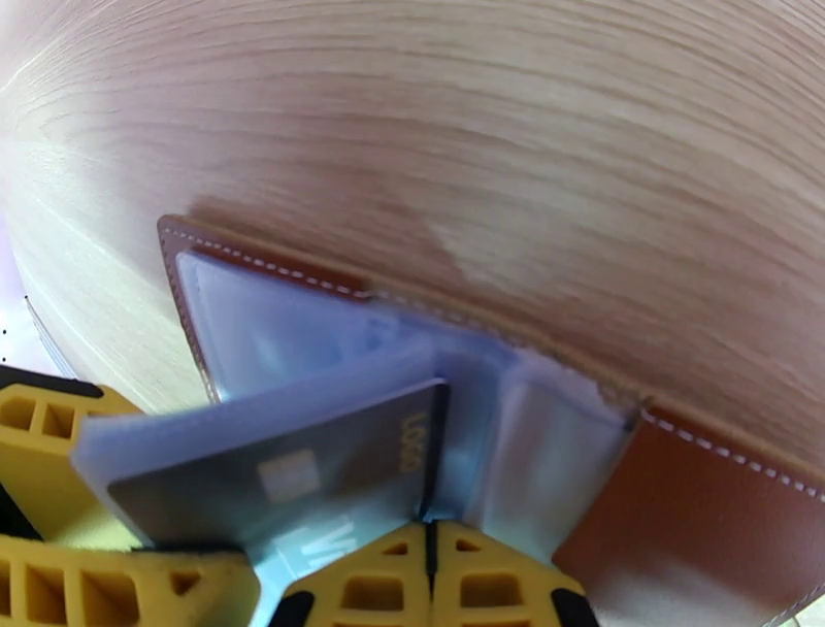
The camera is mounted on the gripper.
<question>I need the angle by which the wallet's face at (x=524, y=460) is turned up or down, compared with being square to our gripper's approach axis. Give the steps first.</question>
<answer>Normal (right, down, forward): x=-0.47, y=0.42, z=-0.78
Fingers: x=0.03, y=-0.44, z=0.90
Result: down by 2 degrees</answer>
